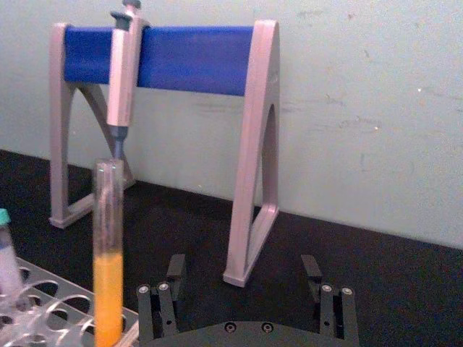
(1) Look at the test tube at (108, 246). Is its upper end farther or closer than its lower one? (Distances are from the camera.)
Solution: closer
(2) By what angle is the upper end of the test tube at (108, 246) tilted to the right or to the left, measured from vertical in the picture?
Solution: 0°
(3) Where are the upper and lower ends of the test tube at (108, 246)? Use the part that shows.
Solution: (108, 159) and (109, 346)
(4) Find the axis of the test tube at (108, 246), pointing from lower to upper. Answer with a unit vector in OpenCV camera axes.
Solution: x=0.05, y=-0.99, z=-0.10
